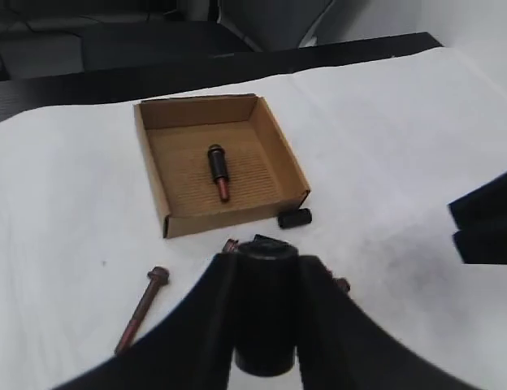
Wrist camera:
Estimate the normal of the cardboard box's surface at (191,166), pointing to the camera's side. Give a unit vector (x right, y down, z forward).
[0.22, -0.59, -0.77]
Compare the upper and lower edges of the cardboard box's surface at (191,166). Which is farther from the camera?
Upper
